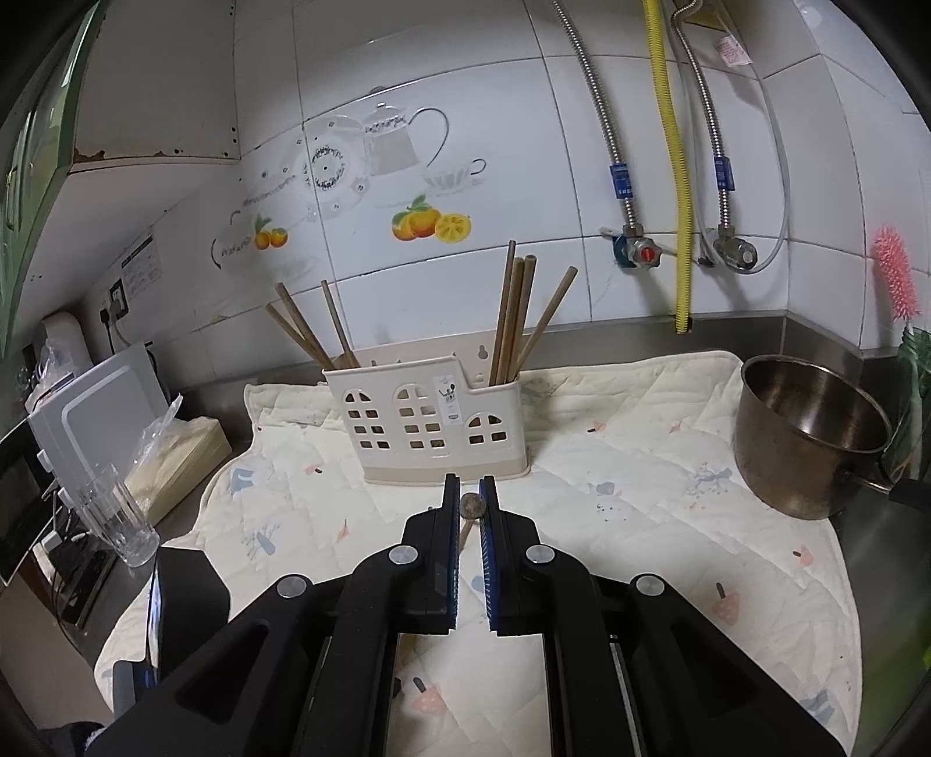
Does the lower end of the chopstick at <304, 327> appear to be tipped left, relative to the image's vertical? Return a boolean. False
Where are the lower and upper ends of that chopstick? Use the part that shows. <332, 370> and <277, 283>
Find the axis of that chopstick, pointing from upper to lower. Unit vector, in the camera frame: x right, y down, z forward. [0.46, 0.81, 0.36]
